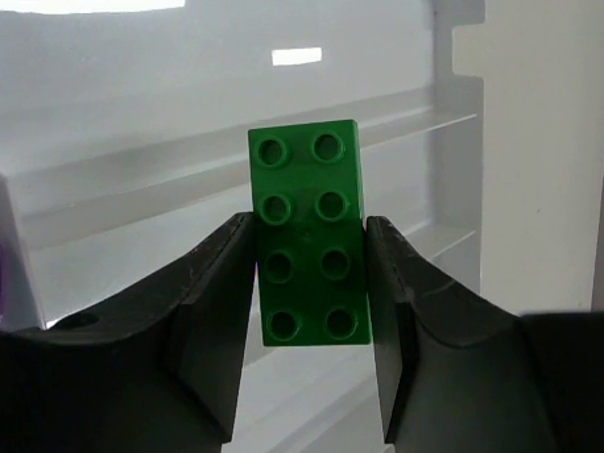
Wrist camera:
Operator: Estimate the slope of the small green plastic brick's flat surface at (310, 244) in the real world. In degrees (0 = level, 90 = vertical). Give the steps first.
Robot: Normal (right, down, forward): (-0.17, 0.06, -0.98)
Up: (0.66, 0.22, -0.71)
Result: 53°.
